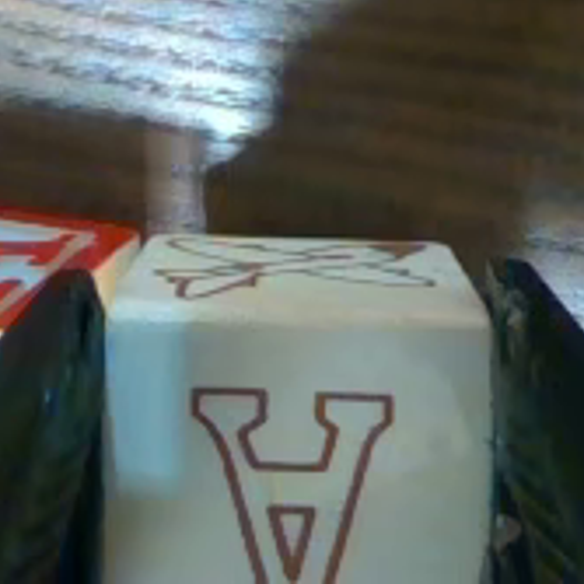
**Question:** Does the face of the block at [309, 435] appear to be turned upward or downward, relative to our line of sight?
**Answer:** down

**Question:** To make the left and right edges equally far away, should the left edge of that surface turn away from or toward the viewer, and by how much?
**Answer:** turn it 2° away from the viewer

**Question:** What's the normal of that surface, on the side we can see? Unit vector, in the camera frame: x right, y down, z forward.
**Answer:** x=0.02, y=0.14, z=-0.99

